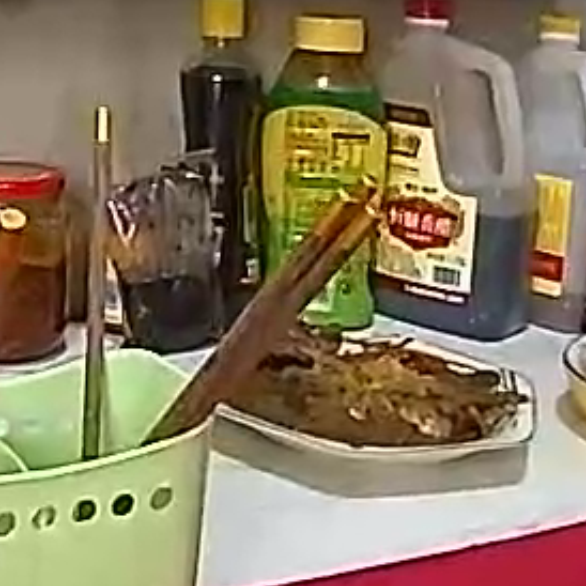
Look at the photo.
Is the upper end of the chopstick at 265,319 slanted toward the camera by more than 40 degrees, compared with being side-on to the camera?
No
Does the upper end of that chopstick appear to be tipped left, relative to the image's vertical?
No
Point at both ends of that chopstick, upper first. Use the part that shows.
376,185 and 153,451
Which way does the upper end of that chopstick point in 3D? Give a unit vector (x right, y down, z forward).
(0.61, -0.72, -0.34)
